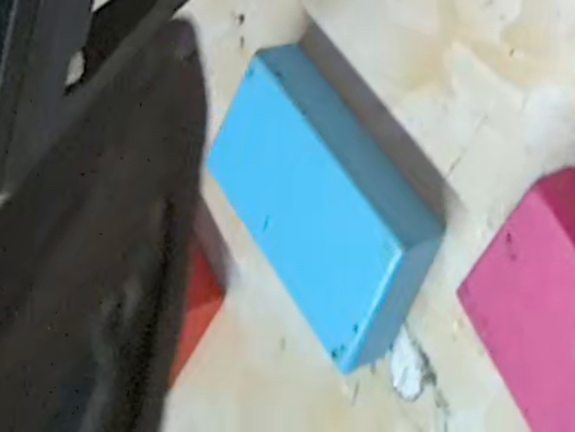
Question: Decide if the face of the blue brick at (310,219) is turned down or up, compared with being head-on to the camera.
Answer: down

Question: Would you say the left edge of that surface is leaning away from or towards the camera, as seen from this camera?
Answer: away from the camera

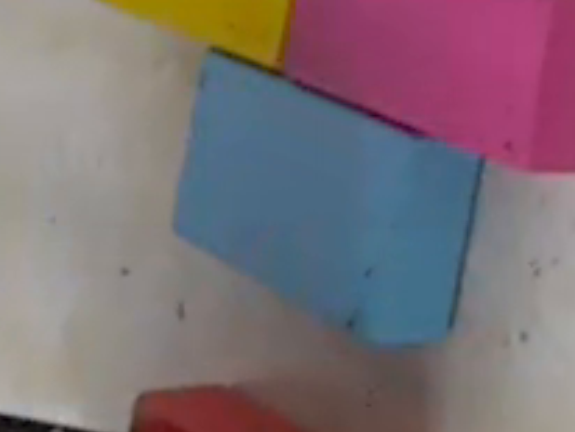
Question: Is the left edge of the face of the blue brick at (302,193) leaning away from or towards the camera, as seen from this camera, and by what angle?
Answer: away from the camera by 58°

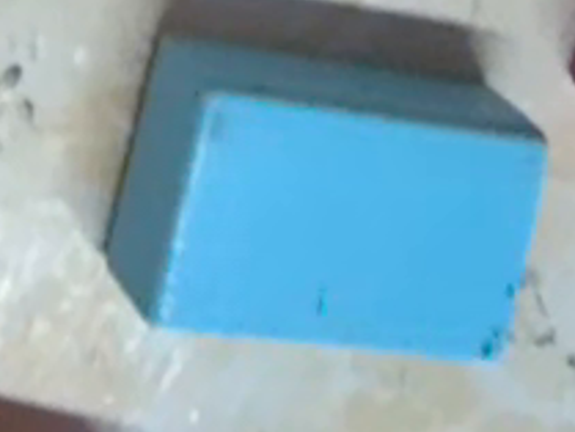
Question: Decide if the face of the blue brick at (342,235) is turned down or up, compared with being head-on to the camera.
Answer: down

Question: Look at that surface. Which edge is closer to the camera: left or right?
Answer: the left edge

